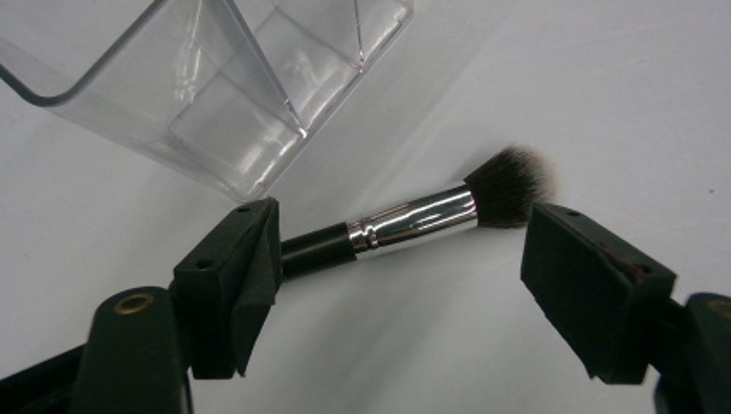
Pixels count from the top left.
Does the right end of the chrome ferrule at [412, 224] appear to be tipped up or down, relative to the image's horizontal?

Up

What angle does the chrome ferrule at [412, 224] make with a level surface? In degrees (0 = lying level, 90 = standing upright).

3 deg

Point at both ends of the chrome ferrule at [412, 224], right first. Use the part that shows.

[475, 204] and [351, 243]

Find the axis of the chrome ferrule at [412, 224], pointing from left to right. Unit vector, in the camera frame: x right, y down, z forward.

[0.95, -0.30, -0.04]

